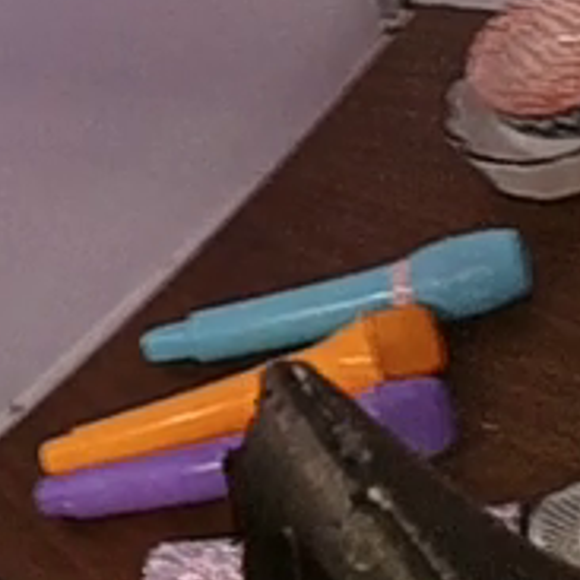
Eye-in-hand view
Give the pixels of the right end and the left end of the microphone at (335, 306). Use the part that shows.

(526, 252) and (141, 348)

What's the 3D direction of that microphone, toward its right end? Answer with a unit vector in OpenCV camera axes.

x=0.89, y=-0.20, z=-0.41

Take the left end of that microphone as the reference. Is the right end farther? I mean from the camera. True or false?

false

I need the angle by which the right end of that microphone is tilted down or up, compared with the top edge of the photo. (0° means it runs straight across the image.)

up by 14°

